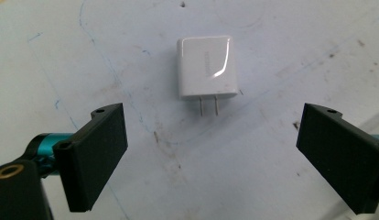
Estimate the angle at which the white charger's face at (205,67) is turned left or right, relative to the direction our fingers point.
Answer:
0 degrees
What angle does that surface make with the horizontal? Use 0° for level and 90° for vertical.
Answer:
1 degree
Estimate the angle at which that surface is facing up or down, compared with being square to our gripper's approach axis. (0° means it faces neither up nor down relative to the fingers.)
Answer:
24 degrees up
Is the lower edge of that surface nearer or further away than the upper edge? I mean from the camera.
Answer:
nearer
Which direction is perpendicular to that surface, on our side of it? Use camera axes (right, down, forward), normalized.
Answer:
x=-0.02, y=-0.11, z=-0.99
